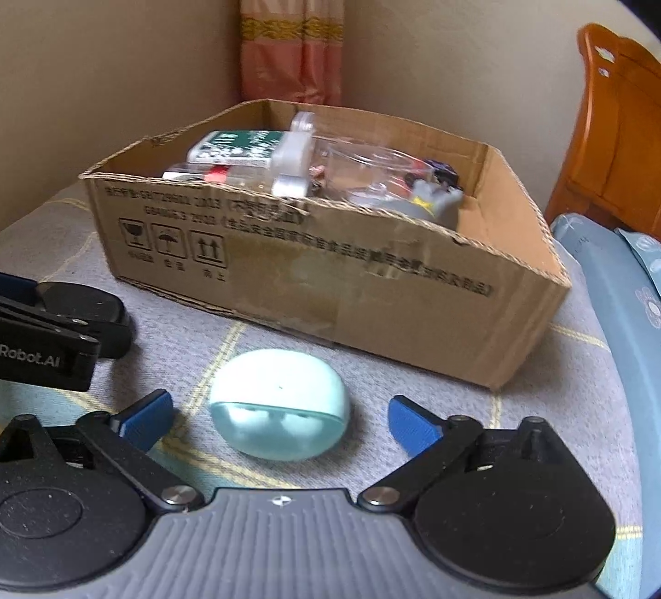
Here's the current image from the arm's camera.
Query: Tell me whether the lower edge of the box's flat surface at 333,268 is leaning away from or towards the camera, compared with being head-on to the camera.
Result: Away
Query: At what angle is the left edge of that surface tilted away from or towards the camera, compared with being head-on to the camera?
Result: 18° away
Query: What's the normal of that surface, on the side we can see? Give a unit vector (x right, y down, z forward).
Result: x=-0.26, y=0.63, z=-0.73
